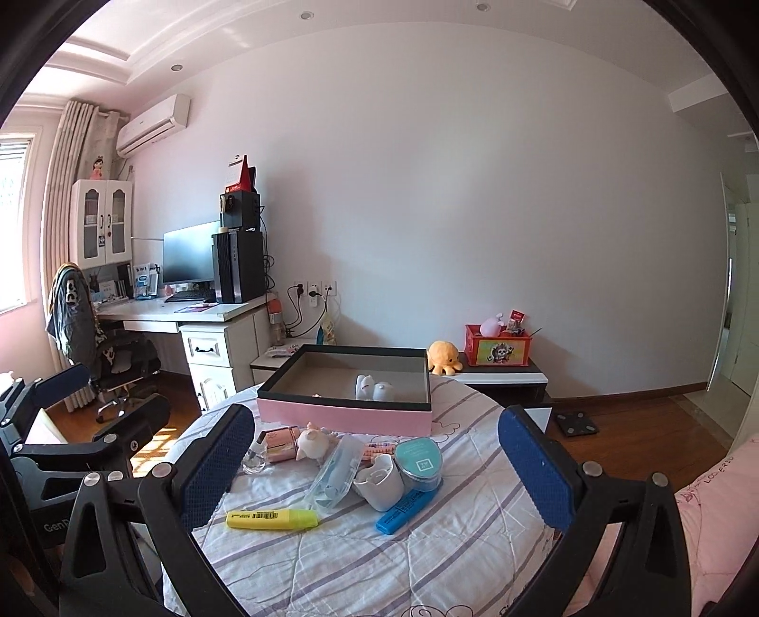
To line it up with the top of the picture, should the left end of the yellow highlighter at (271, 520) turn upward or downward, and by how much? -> Turn it 1 degree up
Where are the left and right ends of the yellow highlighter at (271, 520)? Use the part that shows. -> (226, 519) and (317, 518)
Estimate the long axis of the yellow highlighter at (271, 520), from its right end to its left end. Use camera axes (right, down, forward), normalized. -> (-0.98, 0.07, -0.20)
